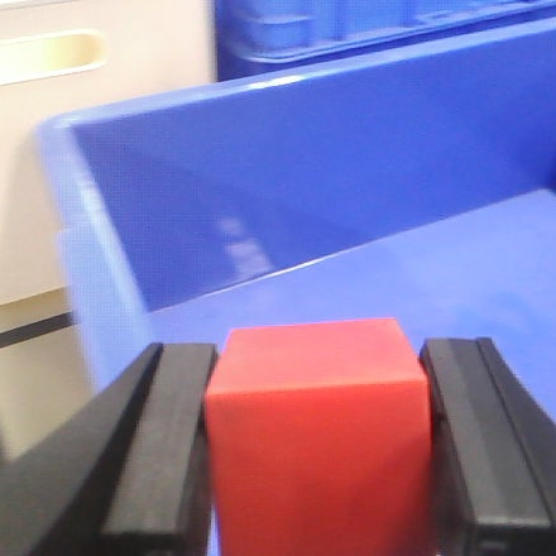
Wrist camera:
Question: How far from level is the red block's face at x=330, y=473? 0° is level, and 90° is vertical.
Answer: 67°

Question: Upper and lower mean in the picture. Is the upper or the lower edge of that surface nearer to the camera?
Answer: upper

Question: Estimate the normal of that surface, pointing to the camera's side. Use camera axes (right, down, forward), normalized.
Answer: [-0.05, 0.36, -0.93]

